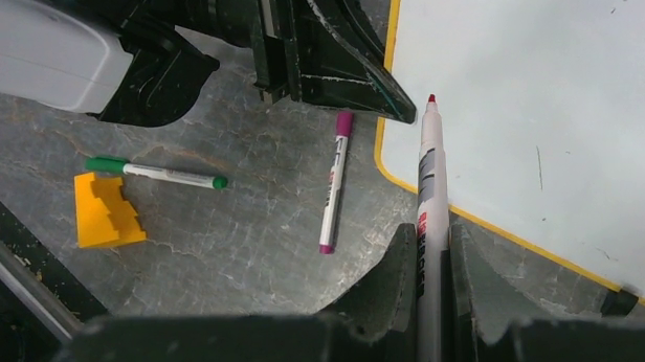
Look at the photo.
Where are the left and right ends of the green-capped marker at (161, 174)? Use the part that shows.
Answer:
(86, 160) and (227, 185)
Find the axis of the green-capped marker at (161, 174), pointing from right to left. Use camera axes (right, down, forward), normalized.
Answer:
(-0.90, -0.15, 0.41)
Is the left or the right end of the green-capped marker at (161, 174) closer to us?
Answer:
right
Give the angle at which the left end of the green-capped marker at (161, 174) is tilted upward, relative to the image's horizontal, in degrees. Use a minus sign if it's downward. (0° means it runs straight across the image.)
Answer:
10
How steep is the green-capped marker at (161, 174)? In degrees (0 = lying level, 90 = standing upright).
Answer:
0°
